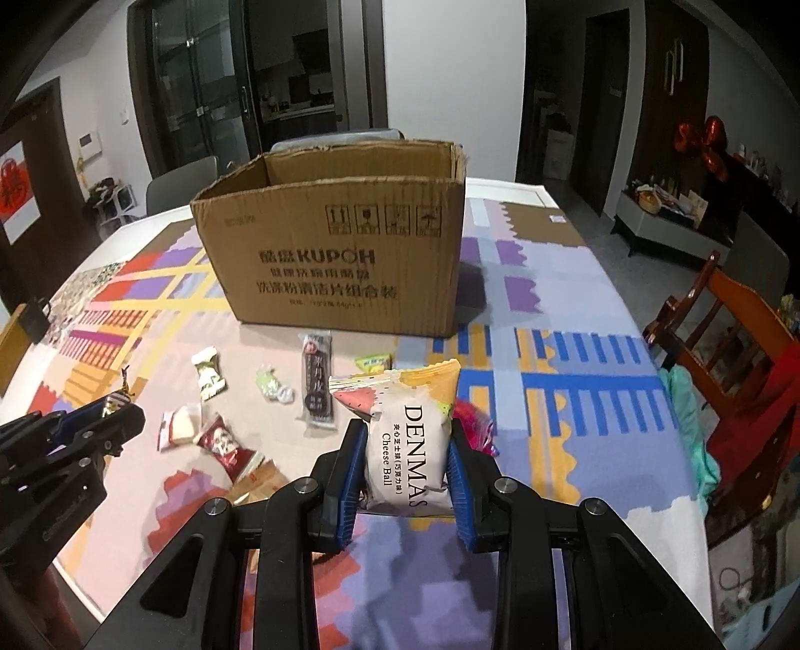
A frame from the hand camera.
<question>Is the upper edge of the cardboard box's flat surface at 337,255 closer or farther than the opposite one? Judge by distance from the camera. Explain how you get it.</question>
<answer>Normal (right, down, forward): (-0.15, 0.71, -0.69)
Result: closer</answer>
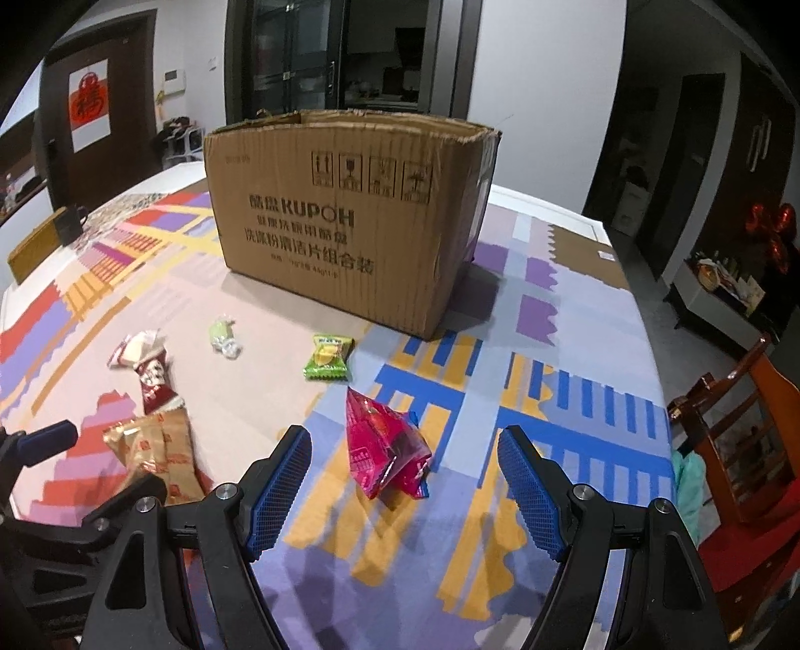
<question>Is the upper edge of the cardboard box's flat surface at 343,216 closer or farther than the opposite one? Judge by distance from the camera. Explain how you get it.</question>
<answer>Normal (right, down, forward): (-0.41, 0.62, -0.67)
Result: closer</answer>
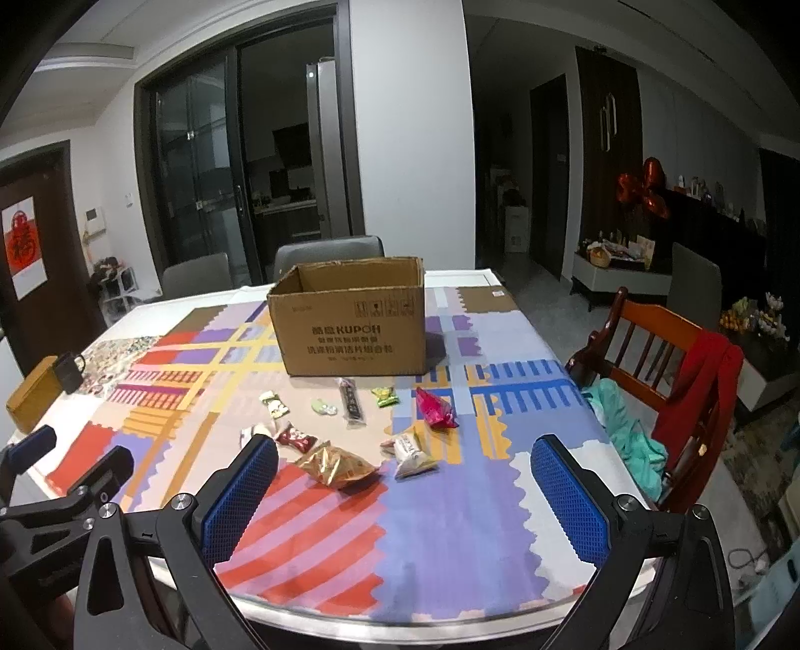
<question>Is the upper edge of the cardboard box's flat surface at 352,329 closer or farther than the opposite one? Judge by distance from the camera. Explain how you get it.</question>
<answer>Normal (right, down, forward): (-0.05, 0.50, -0.87)
Result: closer</answer>
